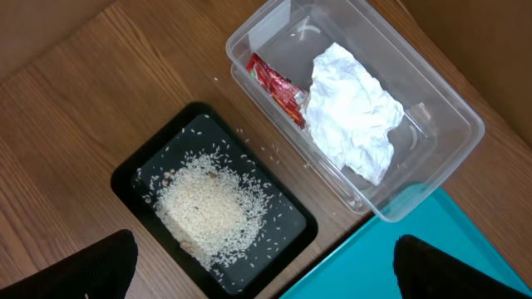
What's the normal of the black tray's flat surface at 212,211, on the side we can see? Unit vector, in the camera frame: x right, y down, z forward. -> x=0.03, y=-0.10, z=-0.99
